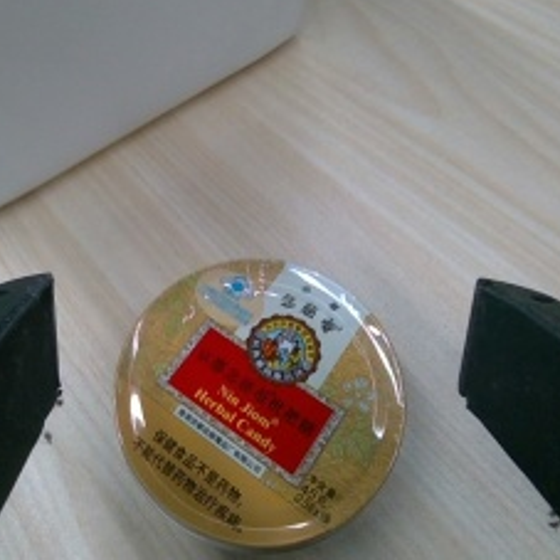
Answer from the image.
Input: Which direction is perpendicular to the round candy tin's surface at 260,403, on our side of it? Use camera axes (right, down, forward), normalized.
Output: (0.07, -0.43, -0.90)
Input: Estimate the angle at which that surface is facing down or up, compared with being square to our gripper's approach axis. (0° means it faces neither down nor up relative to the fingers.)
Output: Up by 44 degrees
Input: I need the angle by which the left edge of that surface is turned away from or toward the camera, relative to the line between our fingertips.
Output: Away by 3 degrees
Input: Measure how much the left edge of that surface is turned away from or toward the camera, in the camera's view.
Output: Toward by 3 degrees
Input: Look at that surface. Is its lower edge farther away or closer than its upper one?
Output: Closer
